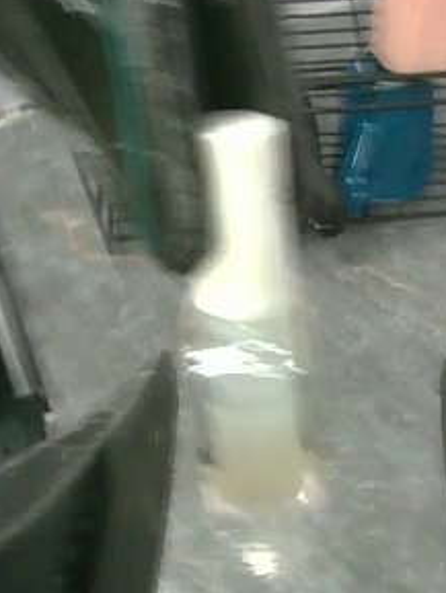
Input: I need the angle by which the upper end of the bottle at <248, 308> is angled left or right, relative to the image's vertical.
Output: 0 deg.
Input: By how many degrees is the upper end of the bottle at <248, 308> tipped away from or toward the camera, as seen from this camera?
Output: 12 deg toward the camera.
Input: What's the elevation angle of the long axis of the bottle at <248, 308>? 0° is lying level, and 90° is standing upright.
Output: 43 deg.
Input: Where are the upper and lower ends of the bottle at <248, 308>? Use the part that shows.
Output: <250, 113> and <246, 508>
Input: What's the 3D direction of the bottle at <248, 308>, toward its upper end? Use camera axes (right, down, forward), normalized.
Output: (0.00, -0.98, -0.18)
